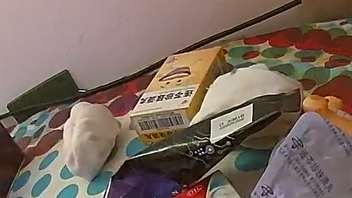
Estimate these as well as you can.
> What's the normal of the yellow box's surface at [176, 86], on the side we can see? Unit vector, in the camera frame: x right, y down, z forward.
(-0.35, -0.79, -0.51)
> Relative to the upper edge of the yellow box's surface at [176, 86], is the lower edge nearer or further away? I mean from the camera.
nearer
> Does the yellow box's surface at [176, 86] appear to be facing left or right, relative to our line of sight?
left
